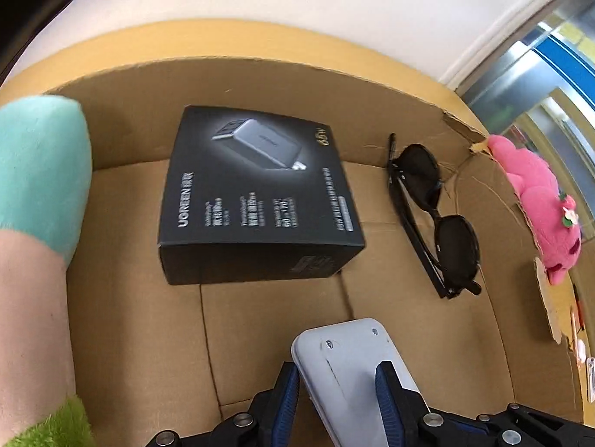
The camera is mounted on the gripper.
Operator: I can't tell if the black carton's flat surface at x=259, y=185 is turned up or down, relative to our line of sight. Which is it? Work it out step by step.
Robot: Normal (right, down, forward): x=0.35, y=-0.52, z=-0.78
Result: up
